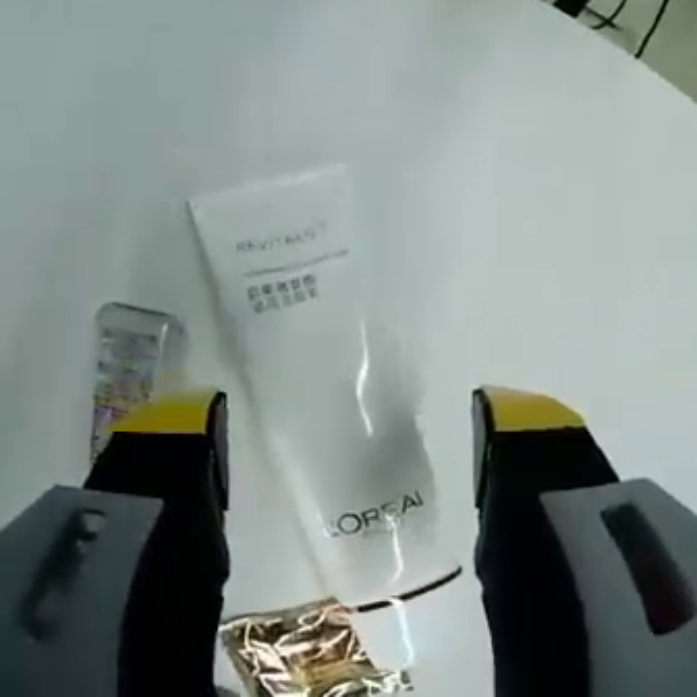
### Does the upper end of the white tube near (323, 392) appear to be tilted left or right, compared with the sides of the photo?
left

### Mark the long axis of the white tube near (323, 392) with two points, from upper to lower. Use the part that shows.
(259, 181) and (400, 593)

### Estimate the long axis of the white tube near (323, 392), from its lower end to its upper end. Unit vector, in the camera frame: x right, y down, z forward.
(-0.31, -0.95, 0.01)

